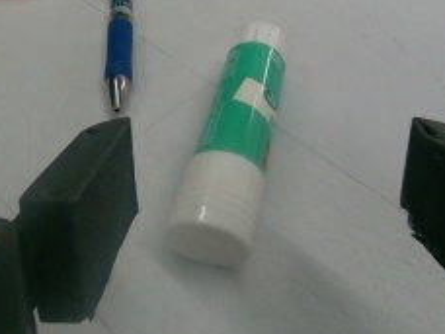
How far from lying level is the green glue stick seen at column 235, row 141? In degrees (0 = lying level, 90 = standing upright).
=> 0°
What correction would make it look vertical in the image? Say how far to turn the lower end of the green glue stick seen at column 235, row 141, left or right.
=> turn it 17° right
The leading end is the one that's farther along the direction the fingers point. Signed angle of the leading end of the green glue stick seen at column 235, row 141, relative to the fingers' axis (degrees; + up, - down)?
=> 31
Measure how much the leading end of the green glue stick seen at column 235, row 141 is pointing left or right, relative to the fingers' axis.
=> 16° right
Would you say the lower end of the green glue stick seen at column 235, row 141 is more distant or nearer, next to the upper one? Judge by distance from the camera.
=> nearer
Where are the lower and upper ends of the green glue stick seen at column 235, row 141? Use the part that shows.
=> column 200, row 260 and column 270, row 24
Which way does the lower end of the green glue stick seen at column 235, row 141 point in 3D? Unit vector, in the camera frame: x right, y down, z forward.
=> x=-0.24, y=0.79, z=-0.56
